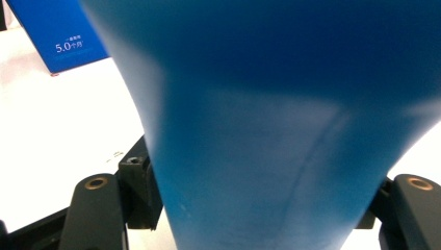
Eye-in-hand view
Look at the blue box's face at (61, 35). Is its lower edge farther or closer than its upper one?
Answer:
Farther.
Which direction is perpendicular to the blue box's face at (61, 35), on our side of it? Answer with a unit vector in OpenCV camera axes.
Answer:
[0.61, 0.50, -0.62]
